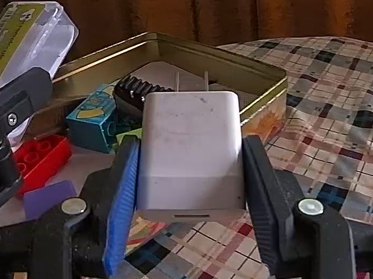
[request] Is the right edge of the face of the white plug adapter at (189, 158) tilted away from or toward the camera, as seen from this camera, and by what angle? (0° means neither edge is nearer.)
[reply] Away from the camera by 2 deg.
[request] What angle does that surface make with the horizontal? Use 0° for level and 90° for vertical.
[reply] 29 deg.
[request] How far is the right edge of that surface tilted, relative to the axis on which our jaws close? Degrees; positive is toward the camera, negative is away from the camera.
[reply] -2
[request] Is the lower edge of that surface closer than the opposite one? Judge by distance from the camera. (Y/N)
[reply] Y
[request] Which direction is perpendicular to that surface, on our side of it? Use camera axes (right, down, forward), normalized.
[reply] (0.03, -0.41, -0.91)
